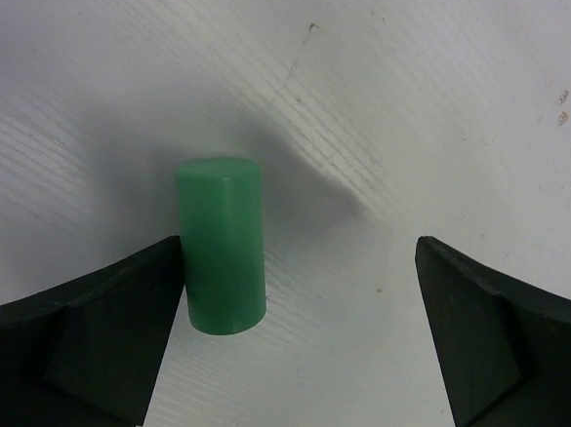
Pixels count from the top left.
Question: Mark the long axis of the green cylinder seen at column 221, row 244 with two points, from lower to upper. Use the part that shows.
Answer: column 230, row 334 and column 214, row 158

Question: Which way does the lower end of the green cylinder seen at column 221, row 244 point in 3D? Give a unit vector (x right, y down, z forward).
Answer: (0.05, 0.96, 0.26)

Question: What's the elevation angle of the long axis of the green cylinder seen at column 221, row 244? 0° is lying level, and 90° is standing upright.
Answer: 3 deg

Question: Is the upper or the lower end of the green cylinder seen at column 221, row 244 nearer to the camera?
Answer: upper

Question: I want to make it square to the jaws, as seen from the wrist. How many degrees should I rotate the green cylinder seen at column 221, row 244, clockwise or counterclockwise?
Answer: turn it 2 deg clockwise

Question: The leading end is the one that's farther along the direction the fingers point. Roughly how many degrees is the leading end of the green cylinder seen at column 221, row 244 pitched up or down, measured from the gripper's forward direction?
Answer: 55 deg up

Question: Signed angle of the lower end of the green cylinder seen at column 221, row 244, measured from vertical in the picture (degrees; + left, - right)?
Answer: -5

